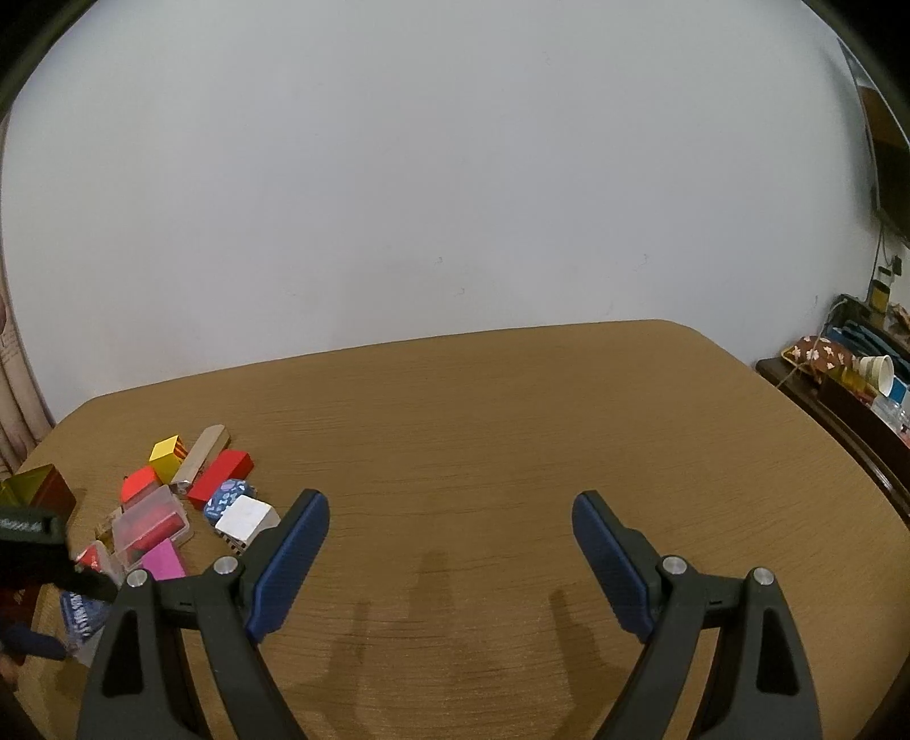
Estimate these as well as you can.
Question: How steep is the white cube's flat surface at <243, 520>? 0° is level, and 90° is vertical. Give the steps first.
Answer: Normal (right, down, forward): x=-0.10, y=-0.83, z=-0.55
Up: x=-0.07, y=-0.88, z=-0.47
Result: 5°

